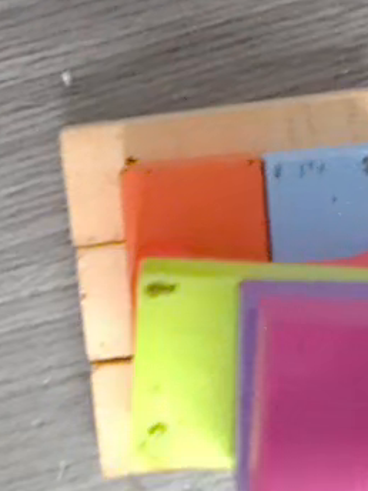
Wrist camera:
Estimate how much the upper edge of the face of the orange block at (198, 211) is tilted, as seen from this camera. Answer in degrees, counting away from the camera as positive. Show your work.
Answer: Normal (right, down, forward): x=0.03, y=0.11, z=-0.99
Result: -4
